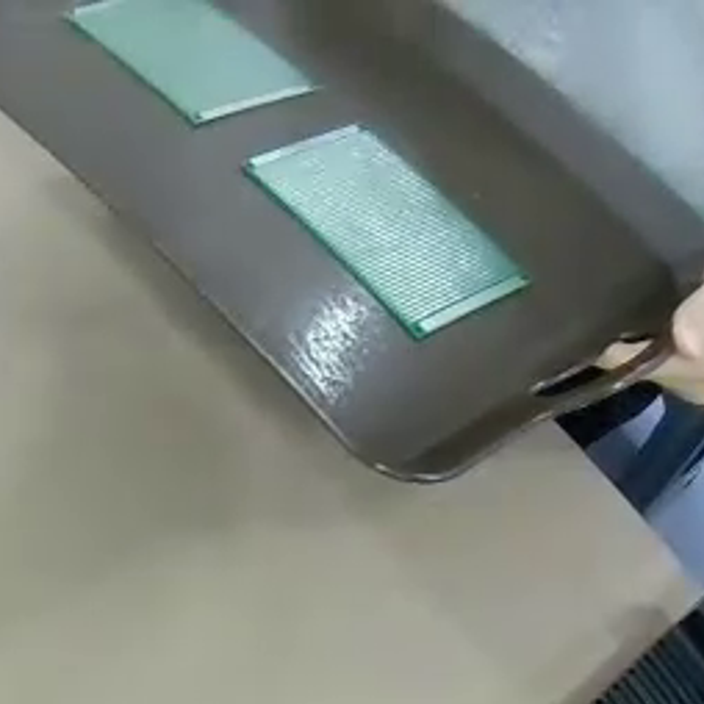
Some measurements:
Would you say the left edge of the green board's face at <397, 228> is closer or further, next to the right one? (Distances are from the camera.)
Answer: Closer
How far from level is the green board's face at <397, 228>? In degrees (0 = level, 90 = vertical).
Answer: 2°
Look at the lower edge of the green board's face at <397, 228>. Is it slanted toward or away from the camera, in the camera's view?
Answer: Toward the camera
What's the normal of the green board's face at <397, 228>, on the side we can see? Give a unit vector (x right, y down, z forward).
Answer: [0.28, -0.60, -0.75]
